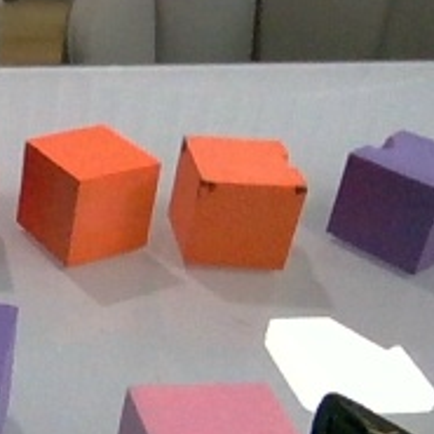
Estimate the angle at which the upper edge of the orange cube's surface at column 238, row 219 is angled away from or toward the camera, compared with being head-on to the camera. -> toward the camera by 33°
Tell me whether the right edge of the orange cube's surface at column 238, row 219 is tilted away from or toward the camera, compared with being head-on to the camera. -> away from the camera
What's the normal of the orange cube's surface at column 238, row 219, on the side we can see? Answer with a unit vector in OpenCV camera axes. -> x=0.18, y=0.53, z=-0.83
